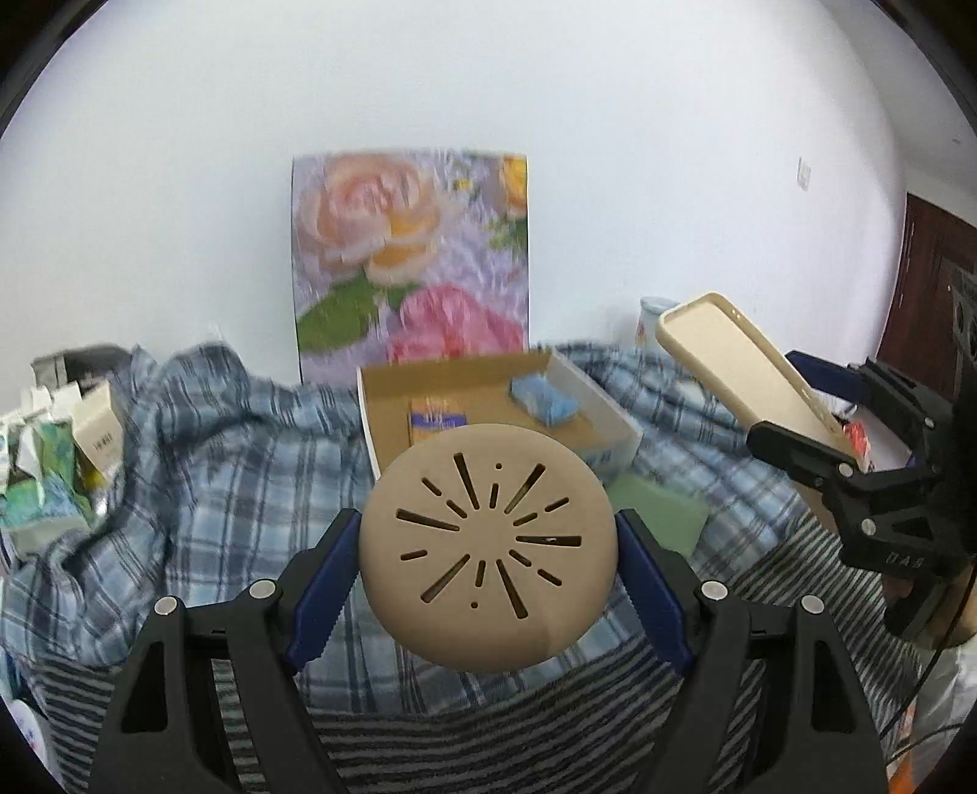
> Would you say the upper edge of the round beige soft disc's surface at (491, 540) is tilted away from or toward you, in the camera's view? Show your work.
Normal (right, down, forward): (-0.02, -0.63, -0.77)
Result: away
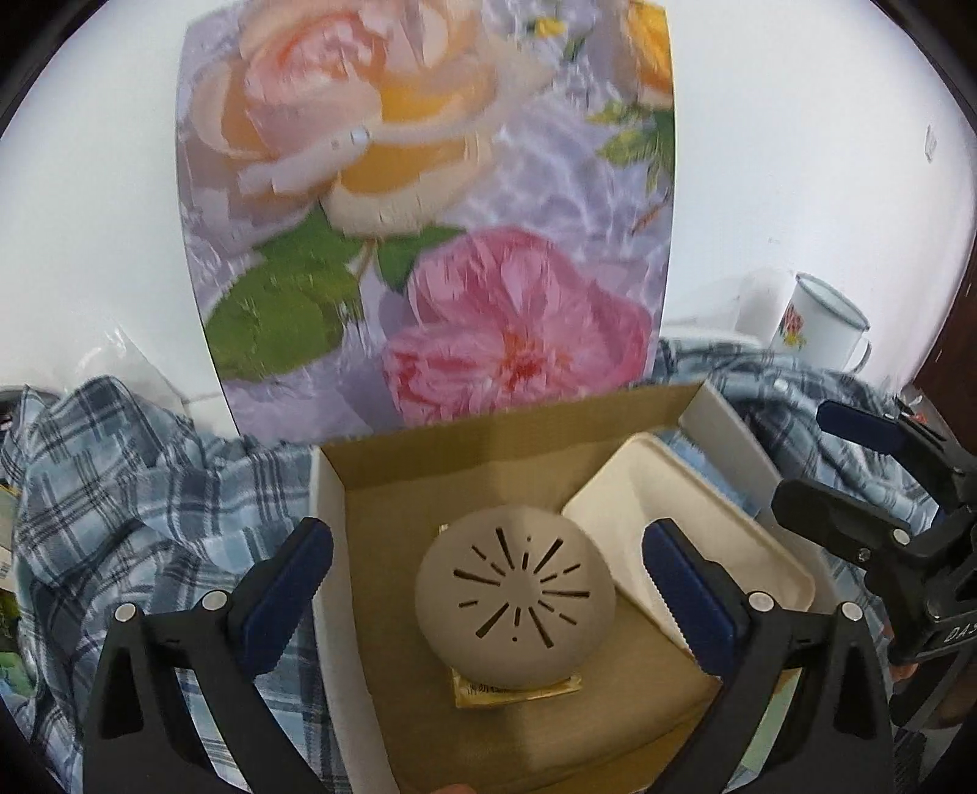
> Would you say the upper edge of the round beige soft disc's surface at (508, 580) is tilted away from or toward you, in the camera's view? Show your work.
Normal (right, down, forward): (0.10, -0.69, -0.71)
Result: away
